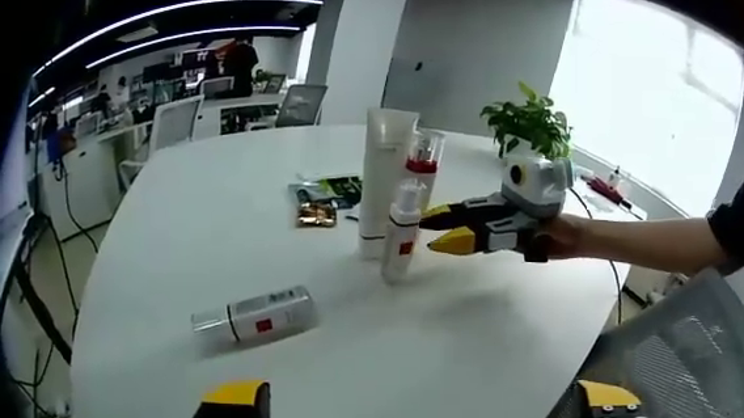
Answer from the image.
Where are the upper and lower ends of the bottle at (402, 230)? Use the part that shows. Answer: (413, 178) and (391, 283)
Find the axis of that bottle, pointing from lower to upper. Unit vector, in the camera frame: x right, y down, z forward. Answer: [0.14, -0.92, -0.37]
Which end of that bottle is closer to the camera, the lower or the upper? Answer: Upper.
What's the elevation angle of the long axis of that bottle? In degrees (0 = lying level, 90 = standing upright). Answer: 85 degrees.
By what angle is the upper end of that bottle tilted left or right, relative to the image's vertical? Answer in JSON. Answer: {"direction": "right", "degrees": 12}
